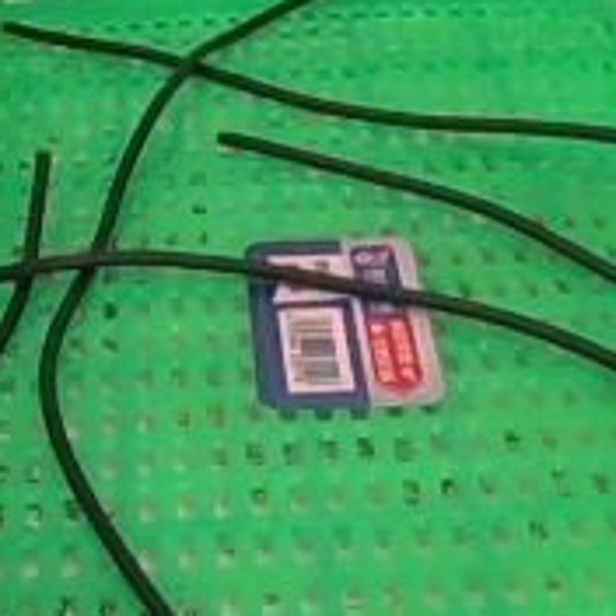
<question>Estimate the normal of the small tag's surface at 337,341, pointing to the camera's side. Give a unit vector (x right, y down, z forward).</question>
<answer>(0.03, -0.80, -0.59)</answer>
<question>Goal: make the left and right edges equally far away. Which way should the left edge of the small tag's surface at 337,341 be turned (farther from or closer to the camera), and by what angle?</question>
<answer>Turn it 5° farther from the camera</answer>
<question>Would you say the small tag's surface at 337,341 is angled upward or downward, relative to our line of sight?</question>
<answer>Upward</answer>
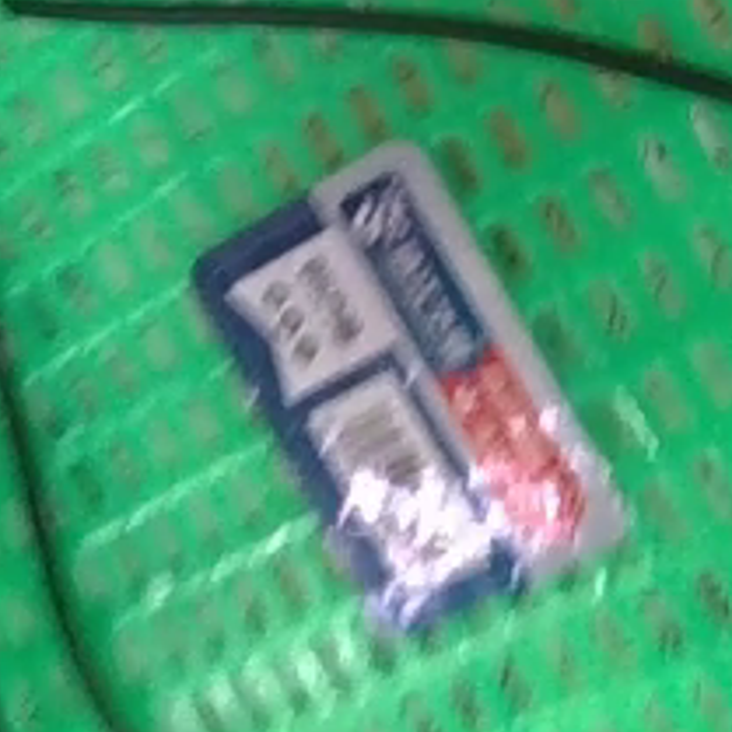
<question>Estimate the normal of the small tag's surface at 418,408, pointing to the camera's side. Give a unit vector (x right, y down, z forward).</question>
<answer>(-0.24, 0.19, -0.95)</answer>
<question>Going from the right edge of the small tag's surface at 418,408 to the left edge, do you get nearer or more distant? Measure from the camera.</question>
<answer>More distant</answer>
